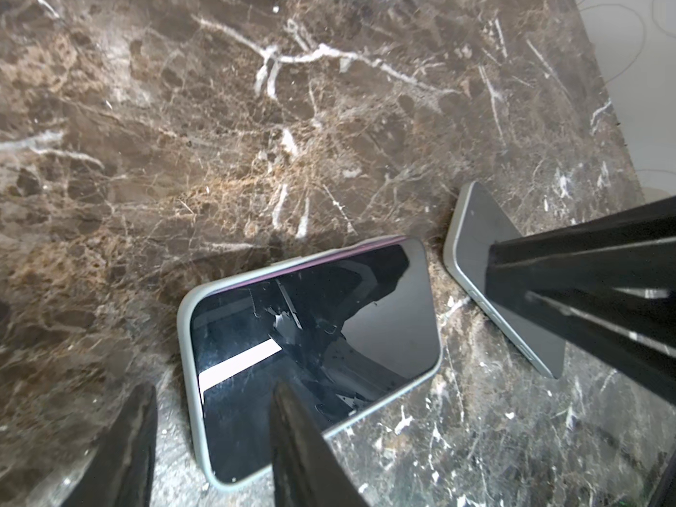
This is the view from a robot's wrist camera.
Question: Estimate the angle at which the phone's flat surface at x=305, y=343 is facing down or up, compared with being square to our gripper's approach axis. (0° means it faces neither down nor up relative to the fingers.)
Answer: Up by 34 degrees

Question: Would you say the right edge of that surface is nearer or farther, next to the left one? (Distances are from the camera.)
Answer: Farther

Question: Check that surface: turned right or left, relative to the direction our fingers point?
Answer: Right

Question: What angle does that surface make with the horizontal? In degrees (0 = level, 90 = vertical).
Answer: 3 degrees

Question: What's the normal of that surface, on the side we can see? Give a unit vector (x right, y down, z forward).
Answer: [0.71, -0.04, -0.70]

